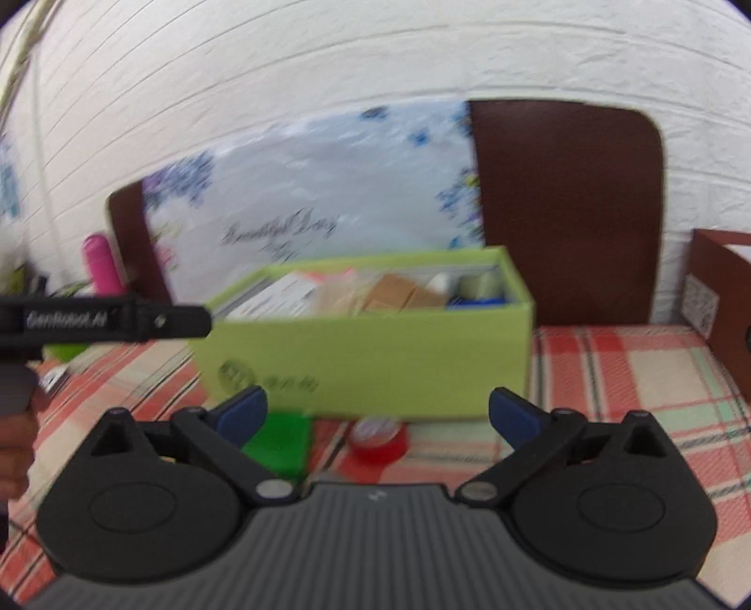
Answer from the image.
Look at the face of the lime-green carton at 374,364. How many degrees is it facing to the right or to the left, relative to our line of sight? left by 15°
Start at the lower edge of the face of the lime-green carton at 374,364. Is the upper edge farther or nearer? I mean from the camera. nearer
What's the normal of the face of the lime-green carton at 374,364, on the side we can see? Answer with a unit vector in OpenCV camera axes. x=-0.21, y=0.42, z=-0.88
